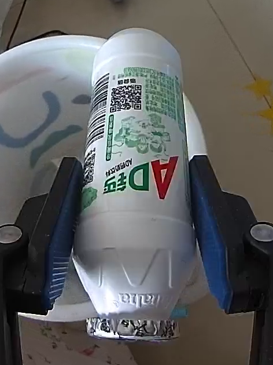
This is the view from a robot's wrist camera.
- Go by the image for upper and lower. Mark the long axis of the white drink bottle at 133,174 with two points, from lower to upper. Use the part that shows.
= 127,319 and 139,29
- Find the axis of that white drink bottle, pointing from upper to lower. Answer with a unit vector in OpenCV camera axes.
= x=-0.03, y=0.90, z=-0.43
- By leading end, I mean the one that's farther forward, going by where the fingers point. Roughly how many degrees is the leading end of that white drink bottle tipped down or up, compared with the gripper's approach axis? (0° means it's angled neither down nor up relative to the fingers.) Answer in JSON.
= {"direction": "up", "degrees": 33}
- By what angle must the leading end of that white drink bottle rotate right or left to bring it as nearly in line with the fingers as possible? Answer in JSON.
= {"turn": "left", "degrees": 2}
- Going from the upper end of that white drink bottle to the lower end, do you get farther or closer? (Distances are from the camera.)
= Closer.
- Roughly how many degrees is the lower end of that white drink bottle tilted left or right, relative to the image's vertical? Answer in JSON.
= {"direction": "left", "degrees": 2}
